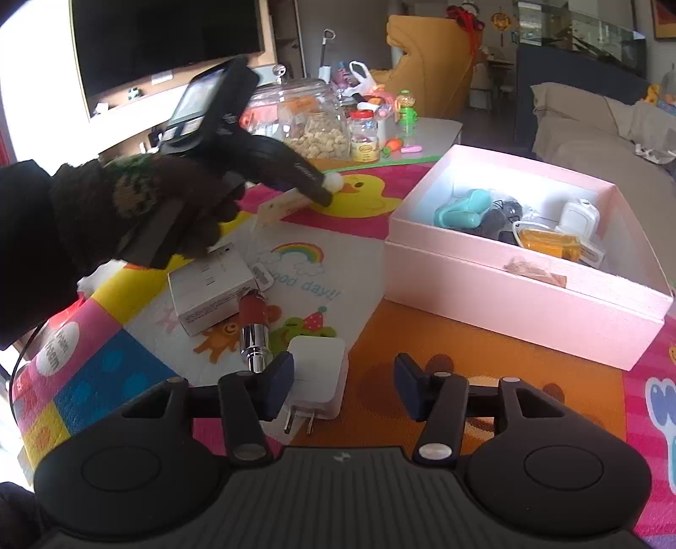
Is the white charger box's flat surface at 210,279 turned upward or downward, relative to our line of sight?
up

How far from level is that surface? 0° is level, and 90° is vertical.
2 degrees

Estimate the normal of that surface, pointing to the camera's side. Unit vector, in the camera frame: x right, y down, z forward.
(-0.09, -0.75, -0.65)

